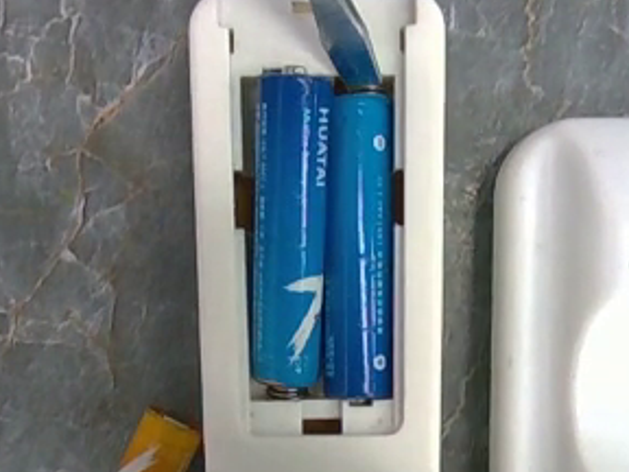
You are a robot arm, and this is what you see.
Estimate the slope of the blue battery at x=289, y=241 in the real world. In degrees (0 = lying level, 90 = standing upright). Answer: 1°
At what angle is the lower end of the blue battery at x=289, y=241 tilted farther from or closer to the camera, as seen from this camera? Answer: 6° closer to the camera
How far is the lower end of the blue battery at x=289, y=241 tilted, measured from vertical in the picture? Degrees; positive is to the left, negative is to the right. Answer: 1
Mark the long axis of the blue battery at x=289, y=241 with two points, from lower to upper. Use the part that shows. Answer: x=288, y=396 and x=291, y=72
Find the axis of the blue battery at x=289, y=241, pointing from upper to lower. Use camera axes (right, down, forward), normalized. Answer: [-0.02, 0.99, -0.10]
